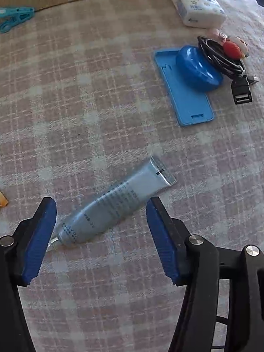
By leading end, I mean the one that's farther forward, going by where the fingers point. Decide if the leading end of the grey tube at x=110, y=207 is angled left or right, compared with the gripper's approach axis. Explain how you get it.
Ends: right x=166, y=166; left x=52, y=245
Axis, left to right (right, down, forward): (0.80, -0.58, 0.17)
Fingers: (-0.15, -0.40, 0.91)
Result: right

